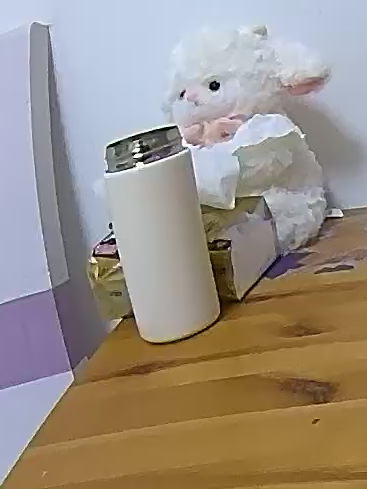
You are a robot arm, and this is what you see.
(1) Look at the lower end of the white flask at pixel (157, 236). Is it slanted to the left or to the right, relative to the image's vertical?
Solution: Right.
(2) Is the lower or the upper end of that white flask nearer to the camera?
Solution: The upper end.
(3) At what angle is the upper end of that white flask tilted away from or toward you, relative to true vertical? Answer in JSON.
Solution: {"direction": "toward", "degrees": 1}
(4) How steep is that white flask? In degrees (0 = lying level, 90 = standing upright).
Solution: 89°.
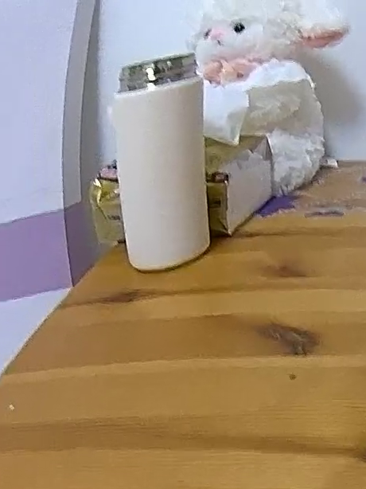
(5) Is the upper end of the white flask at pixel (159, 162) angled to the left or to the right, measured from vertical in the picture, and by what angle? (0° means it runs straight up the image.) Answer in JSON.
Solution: {"direction": "left", "degrees": 1}
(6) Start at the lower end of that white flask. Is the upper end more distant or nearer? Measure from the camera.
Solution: Nearer.
